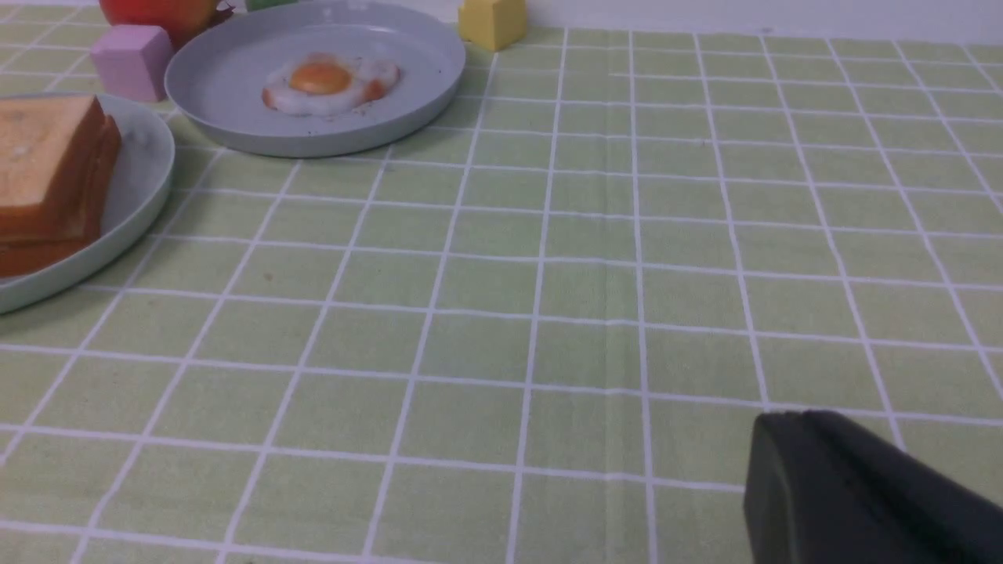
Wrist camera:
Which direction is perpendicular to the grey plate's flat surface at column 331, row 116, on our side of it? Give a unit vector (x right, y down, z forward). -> x=0.00, y=-0.72, z=-0.70
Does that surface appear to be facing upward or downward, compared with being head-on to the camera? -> Up.
